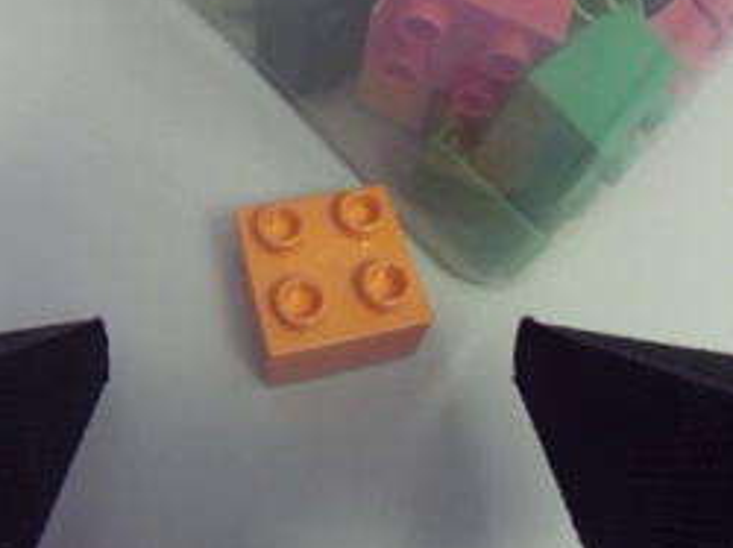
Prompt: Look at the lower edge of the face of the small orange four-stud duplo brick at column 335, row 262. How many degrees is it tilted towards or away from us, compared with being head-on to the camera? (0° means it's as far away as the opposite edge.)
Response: Towards us by 25 degrees

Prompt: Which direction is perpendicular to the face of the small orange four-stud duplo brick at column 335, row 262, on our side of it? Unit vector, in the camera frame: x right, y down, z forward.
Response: (0.12, -0.41, -0.90)

